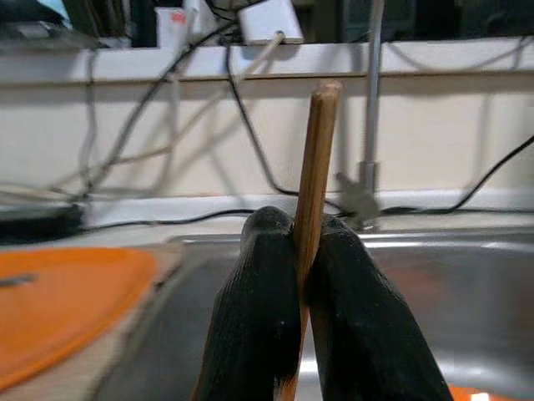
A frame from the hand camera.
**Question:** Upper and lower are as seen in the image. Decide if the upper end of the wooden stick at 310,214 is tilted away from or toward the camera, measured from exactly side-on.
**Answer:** Toward

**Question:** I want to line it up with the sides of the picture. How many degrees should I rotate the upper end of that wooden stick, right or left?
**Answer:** Turn it left by 6°

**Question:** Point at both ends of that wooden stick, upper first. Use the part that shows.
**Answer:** 323,79 and 297,352

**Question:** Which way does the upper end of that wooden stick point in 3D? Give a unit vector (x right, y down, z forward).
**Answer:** (0.06, -0.96, -0.26)

